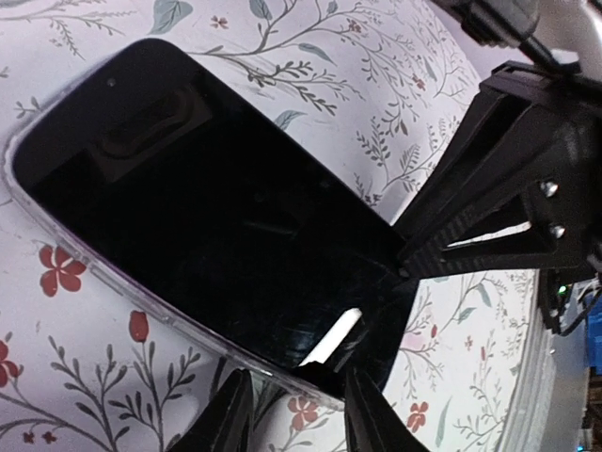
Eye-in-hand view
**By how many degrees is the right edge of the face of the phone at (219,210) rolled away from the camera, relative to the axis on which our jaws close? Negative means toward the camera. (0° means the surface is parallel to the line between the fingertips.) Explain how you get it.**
Normal (right, down, forward): x=0.54, y=-0.20, z=-0.82
Line between the fingertips: x=1.00, y=0.00, z=0.00
Result: 33

